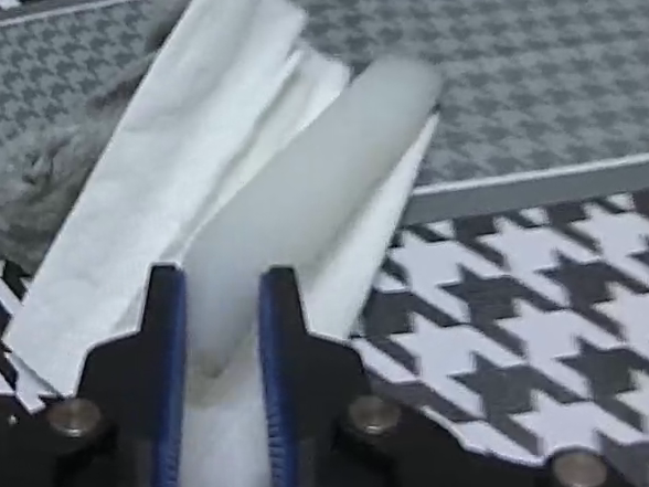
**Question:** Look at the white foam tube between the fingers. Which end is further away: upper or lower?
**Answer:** The upper end.

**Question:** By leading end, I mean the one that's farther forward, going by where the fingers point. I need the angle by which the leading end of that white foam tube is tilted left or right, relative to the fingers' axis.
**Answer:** 42 deg right.

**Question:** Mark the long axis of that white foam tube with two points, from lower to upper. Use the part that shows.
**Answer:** <166, 341> and <422, 59>

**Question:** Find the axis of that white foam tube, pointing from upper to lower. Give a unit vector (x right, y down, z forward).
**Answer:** [-0.54, 0.65, -0.54]

